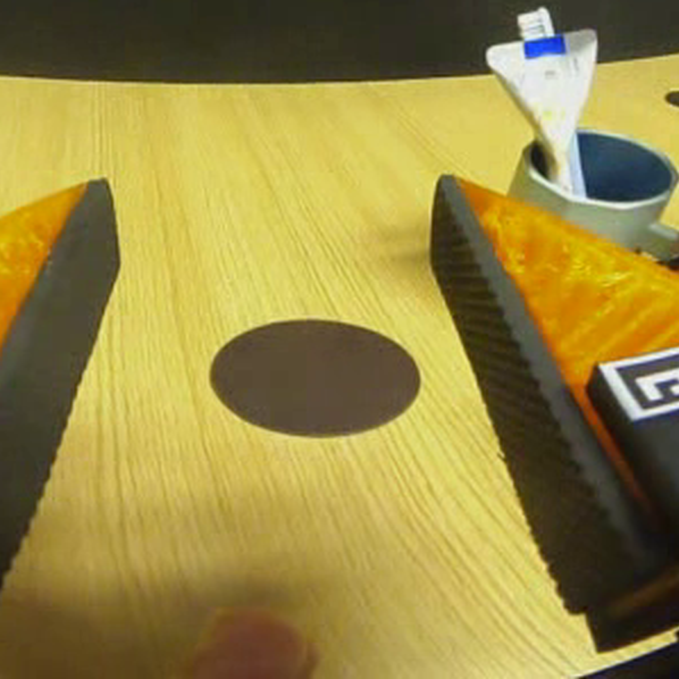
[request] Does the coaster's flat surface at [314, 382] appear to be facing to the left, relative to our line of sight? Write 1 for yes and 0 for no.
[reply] 0
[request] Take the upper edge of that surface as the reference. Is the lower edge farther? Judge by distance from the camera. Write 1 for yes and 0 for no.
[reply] 0
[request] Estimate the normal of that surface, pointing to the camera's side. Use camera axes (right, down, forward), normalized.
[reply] (0.13, -0.66, -0.74)
